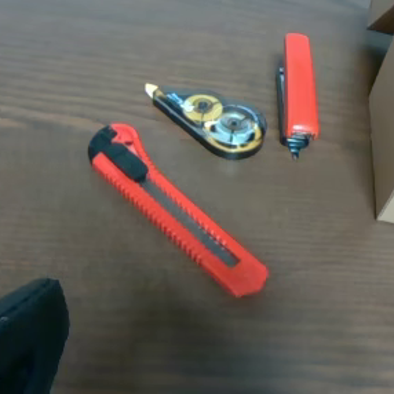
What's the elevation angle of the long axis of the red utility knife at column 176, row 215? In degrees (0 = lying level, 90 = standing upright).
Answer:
1 degree.
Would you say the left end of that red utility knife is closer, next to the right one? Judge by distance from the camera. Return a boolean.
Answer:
False
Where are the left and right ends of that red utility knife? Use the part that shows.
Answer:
column 93, row 137 and column 257, row 292
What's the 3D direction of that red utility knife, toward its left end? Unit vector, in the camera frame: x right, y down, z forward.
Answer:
[-0.68, -0.62, 0.40]
